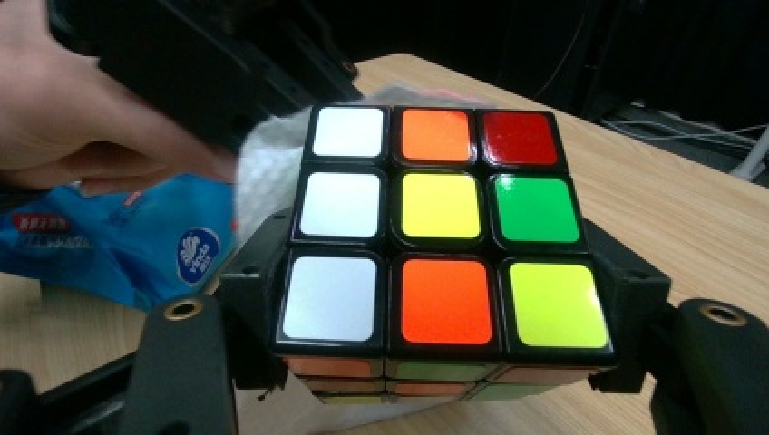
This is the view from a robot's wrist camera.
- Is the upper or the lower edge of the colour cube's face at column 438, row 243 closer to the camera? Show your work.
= Normal (right, down, forward): [-0.01, -0.48, -0.88]
Result: lower
